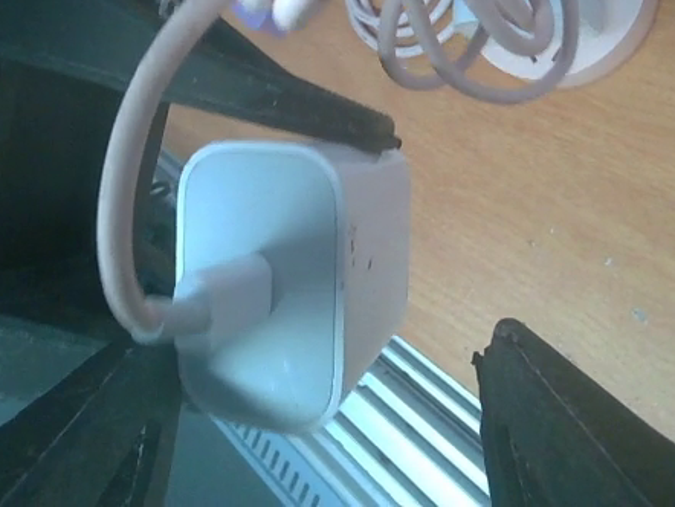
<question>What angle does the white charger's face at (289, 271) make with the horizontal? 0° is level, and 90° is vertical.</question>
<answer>22°</answer>
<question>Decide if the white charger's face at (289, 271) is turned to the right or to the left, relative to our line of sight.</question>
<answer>To the left</answer>
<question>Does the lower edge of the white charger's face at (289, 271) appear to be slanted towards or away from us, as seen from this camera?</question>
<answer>Away from us</answer>
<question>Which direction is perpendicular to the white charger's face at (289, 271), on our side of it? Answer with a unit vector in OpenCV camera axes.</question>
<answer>x=-0.29, y=0.20, z=-0.94</answer>
